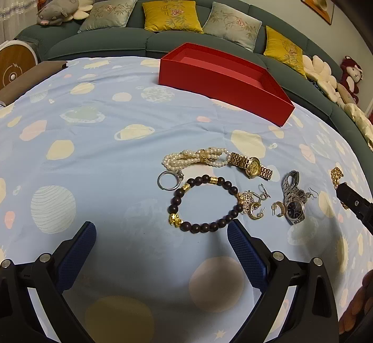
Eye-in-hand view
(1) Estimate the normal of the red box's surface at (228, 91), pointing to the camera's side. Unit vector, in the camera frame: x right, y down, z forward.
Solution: [-0.21, 0.77, -0.61]
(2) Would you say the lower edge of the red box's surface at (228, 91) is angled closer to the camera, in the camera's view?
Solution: No.
